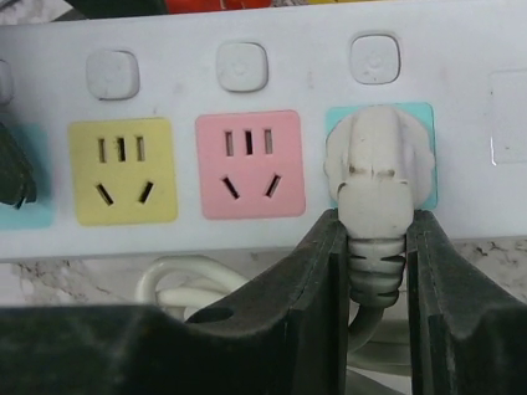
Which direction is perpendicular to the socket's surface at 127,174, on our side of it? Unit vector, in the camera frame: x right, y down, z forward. x=-0.29, y=0.14, z=-0.95
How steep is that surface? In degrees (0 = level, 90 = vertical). 30 degrees
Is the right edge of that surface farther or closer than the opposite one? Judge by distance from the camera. closer
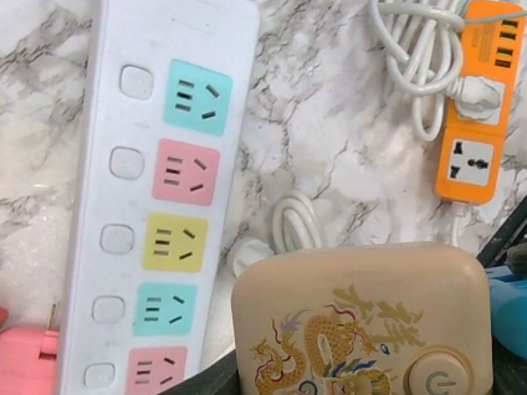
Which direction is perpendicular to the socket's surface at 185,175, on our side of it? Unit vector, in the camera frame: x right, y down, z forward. x=0.40, y=0.18, z=-0.90
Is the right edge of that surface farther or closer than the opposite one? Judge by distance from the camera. farther
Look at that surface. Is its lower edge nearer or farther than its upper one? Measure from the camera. farther
